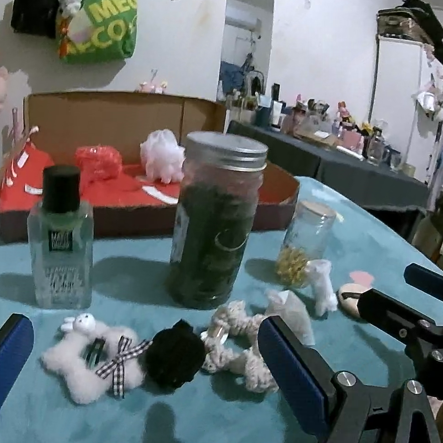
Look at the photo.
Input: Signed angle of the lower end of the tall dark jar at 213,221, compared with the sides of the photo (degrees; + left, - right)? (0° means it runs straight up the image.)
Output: 13
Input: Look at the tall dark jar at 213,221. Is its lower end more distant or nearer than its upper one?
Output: more distant
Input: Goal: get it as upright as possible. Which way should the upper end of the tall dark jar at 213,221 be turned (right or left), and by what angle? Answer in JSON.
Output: {"turn": "none", "degrees": 0}
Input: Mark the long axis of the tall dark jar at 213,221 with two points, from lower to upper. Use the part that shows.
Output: 192,309 and 231,133
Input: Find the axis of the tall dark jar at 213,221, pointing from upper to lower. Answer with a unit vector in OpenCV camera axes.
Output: [-0.21, 0.89, 0.40]
